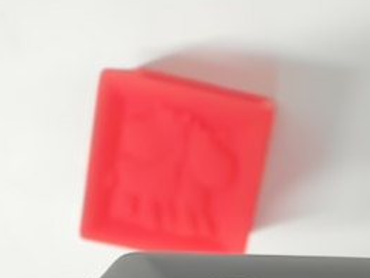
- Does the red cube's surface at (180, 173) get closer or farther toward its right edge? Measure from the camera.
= Closer
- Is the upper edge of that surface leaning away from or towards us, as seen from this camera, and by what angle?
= 7 degrees towards
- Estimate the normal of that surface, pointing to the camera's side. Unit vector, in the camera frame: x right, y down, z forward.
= (-0.16, 0.07, -0.98)
